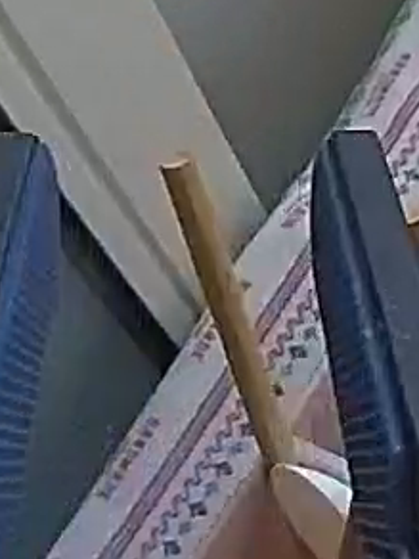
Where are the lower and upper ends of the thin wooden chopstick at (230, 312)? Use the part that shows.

(284, 463) and (177, 159)

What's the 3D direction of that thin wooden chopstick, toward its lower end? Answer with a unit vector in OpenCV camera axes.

x=0.29, y=0.82, z=0.49

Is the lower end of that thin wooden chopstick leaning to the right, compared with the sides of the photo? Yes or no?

Yes

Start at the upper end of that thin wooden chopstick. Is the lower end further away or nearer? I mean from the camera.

Further away

